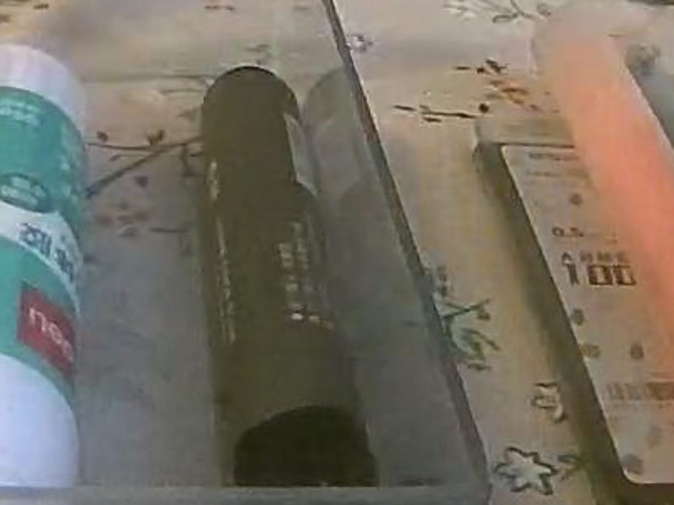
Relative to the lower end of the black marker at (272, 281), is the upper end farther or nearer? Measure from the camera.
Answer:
Farther
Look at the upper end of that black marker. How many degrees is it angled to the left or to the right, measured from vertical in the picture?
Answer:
7° left
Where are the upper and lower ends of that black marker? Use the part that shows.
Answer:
(245, 67) and (297, 495)
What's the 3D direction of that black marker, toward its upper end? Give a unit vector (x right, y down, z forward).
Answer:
x=-0.11, y=-0.55, z=0.83
